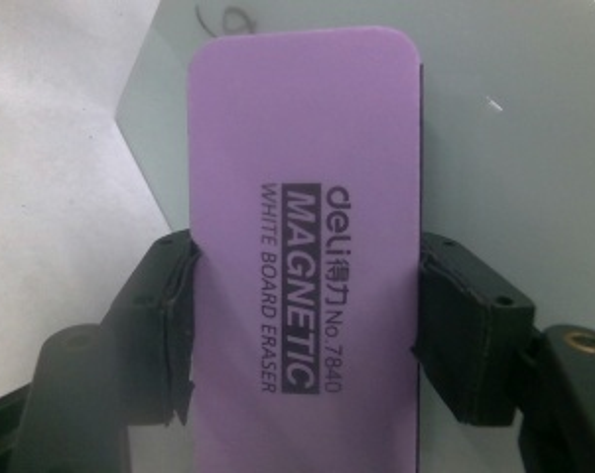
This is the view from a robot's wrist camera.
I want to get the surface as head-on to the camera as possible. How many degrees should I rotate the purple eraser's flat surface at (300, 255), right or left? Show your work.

Normal (right, down, forward): (-0.10, 0.00, -1.00)
Result: Turn it right by 5°.

